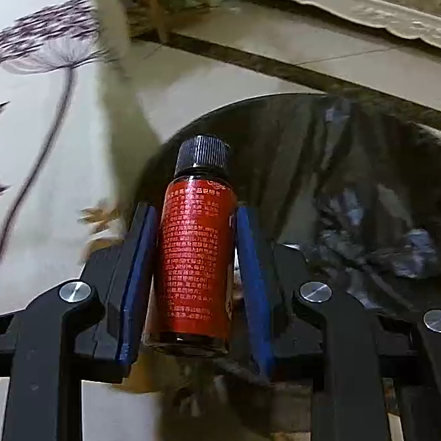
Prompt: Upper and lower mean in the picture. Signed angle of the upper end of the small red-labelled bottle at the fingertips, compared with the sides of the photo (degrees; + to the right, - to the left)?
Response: 3

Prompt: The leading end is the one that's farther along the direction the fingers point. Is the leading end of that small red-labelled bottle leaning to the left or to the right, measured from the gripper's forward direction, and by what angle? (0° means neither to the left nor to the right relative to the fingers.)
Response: right by 4°

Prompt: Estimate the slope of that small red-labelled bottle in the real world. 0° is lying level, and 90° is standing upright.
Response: 7°

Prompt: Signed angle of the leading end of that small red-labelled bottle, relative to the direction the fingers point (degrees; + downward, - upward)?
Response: -33

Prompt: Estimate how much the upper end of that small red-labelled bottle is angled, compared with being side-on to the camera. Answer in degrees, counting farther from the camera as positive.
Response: 25

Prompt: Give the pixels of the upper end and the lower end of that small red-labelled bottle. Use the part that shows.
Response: 203,135 and 191,356

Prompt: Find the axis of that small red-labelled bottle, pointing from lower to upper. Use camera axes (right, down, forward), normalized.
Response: [0.02, -0.89, 0.46]

